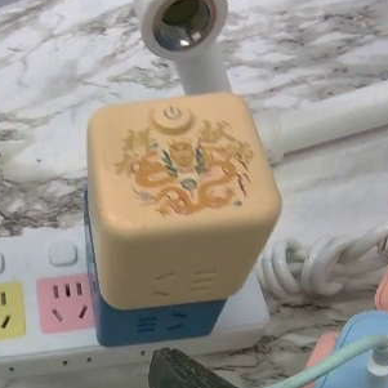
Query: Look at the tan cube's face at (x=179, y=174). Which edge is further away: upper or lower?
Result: upper
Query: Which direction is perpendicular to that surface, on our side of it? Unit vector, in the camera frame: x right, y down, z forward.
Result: (0.09, -0.54, -0.84)
